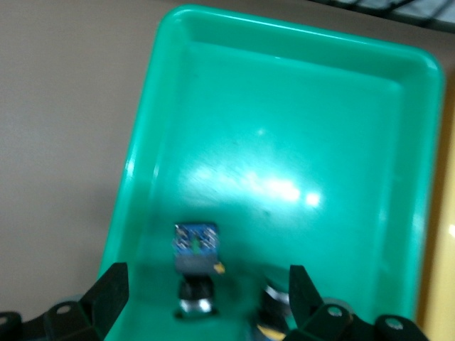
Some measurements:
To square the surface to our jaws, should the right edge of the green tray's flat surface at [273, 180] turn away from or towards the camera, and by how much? 0 degrees
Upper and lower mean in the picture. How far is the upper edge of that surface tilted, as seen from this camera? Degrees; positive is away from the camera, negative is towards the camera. 4
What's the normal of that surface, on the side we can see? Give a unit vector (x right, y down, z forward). (0.00, -0.11, -0.99)
